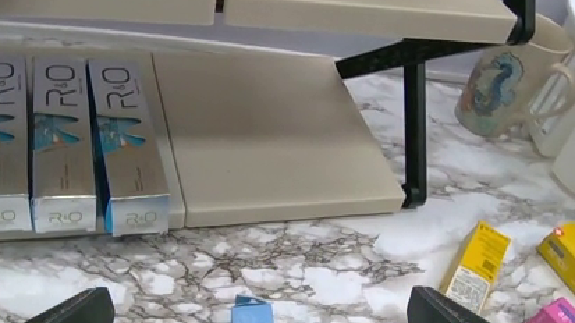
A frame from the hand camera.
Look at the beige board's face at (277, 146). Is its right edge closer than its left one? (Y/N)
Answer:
N
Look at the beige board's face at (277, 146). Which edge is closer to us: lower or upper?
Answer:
the lower edge
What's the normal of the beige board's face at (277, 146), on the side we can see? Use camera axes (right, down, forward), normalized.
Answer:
(0.23, -0.71, -0.67)
